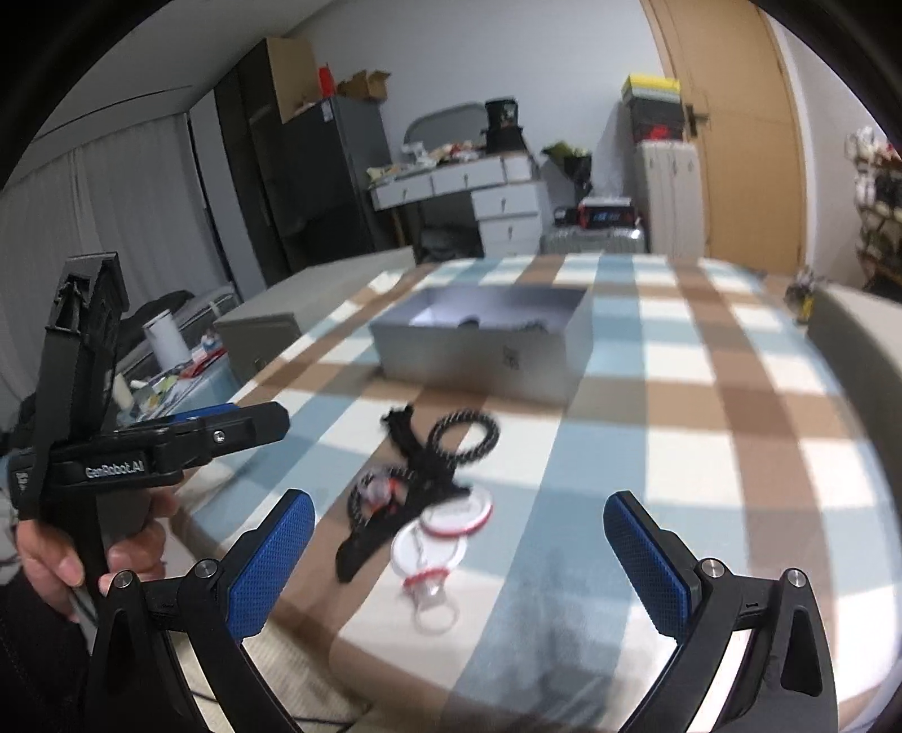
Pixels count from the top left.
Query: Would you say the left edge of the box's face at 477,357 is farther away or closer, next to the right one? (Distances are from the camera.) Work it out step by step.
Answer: Normal (right, down, forward): [-0.51, 0.51, -0.70]
Result: farther away
